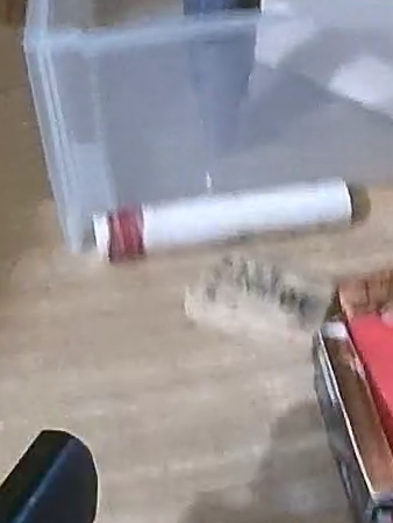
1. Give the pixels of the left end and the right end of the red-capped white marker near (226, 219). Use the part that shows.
(89, 241) and (364, 199)
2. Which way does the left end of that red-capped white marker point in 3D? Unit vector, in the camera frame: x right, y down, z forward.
[-0.98, 0.16, -0.09]
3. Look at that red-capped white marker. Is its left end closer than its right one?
yes
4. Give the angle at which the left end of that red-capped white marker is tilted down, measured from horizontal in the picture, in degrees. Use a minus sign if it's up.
9
